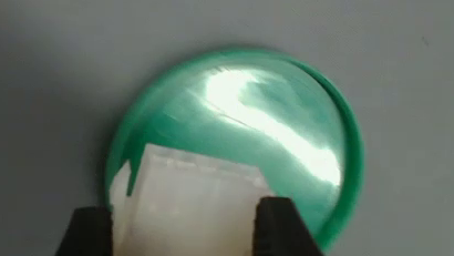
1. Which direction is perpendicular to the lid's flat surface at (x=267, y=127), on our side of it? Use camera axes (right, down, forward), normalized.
[0.25, 0.26, -0.93]
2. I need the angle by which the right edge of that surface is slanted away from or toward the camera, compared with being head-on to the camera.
18 degrees away from the camera
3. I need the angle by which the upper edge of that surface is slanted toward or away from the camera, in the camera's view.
16 degrees toward the camera
